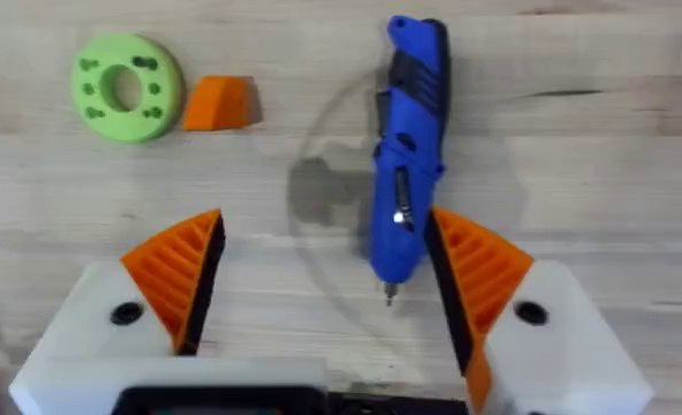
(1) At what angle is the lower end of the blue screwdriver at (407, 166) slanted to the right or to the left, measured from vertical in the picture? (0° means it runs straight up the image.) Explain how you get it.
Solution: Ends: lower (391, 306); upper (425, 17)
Result: 7 deg left
